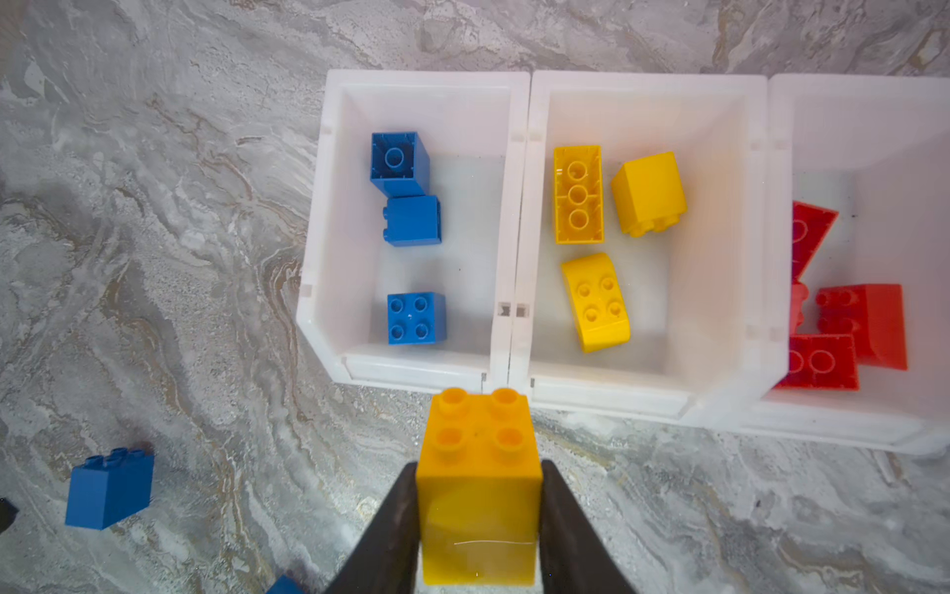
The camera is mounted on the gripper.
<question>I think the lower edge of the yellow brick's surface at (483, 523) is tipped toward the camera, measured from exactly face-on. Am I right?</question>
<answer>No</answer>
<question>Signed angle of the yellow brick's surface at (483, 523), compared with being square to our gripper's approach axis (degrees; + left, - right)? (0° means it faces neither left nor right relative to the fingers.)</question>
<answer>-1</answer>
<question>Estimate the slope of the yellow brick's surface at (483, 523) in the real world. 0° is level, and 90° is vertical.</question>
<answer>18°</answer>
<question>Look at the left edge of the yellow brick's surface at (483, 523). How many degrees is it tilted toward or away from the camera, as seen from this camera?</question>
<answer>Toward the camera by 3°</answer>
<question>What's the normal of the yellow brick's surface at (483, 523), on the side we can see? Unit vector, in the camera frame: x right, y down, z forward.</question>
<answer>[0.02, 0.22, -0.97]</answer>
